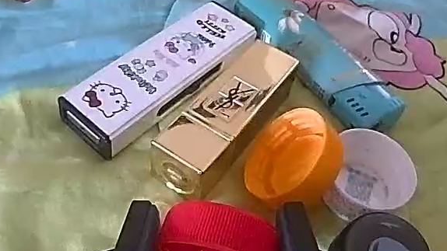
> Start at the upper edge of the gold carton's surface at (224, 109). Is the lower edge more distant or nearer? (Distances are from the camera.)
Nearer.
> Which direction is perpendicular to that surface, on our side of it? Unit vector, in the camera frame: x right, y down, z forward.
(0.10, -0.66, -0.75)
